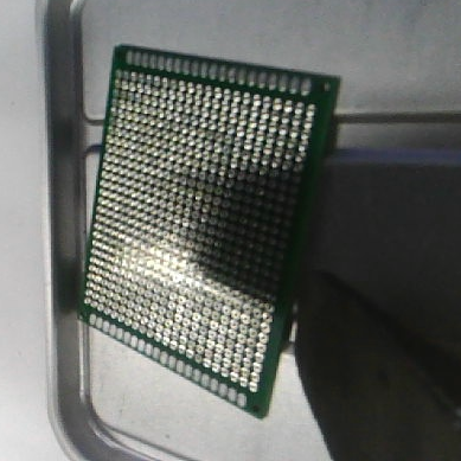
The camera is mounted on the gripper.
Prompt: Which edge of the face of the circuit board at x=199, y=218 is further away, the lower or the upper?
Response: lower

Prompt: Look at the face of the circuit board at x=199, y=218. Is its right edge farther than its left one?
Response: no

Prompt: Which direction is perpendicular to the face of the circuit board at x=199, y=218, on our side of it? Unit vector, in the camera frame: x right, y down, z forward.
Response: x=-0.47, y=0.17, z=-0.87

